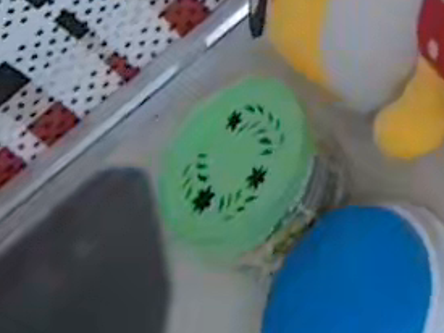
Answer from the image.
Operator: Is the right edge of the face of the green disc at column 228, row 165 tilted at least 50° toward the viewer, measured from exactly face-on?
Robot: No.
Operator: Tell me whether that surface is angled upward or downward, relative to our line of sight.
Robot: Upward.
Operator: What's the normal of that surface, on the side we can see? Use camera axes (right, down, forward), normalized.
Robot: [-0.53, -0.35, -0.77]
